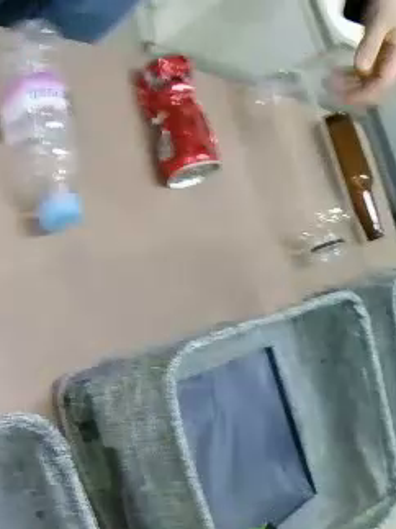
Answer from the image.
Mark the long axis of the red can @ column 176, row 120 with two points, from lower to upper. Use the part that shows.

column 198, row 182 and column 156, row 58

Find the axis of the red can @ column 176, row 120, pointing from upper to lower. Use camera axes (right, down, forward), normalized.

[0.36, 0.91, -0.21]

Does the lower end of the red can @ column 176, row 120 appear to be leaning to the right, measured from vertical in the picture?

yes

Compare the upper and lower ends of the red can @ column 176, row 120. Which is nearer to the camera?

the lower end

